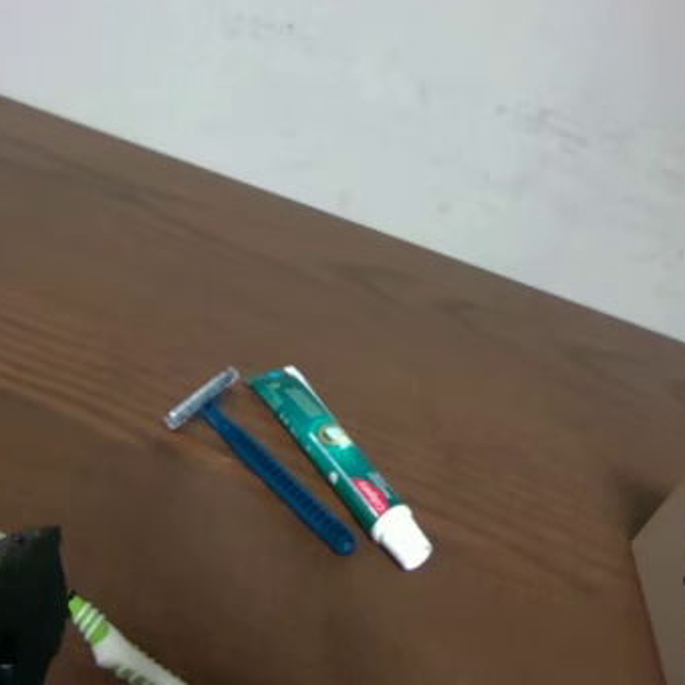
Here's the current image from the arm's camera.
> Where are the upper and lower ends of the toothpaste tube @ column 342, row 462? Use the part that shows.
column 267, row 366 and column 421, row 563
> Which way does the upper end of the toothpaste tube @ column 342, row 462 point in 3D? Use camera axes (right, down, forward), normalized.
(-0.53, -0.57, 0.63)
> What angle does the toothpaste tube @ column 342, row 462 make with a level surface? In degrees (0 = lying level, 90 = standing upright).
3 deg
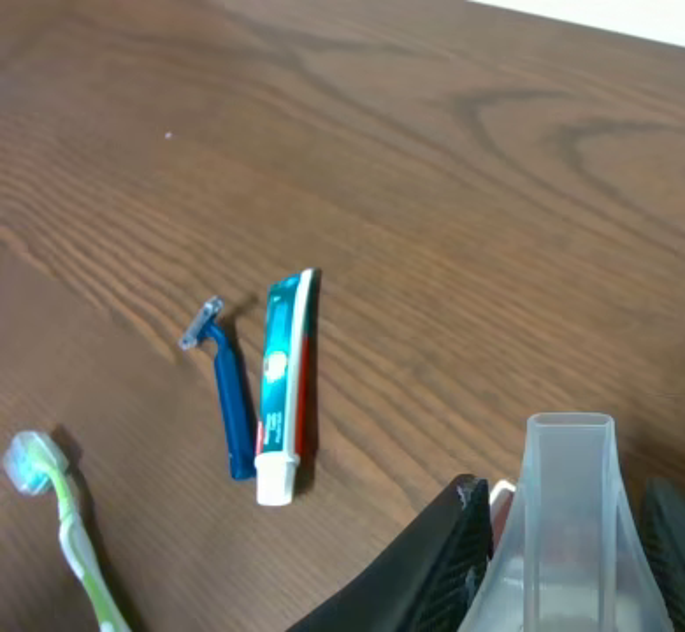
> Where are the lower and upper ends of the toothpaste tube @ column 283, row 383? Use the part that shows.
column 273, row 505 and column 292, row 267
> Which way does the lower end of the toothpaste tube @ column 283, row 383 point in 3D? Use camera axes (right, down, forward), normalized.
(-0.02, 0.84, -0.55)
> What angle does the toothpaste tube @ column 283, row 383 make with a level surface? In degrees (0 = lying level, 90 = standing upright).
4 deg
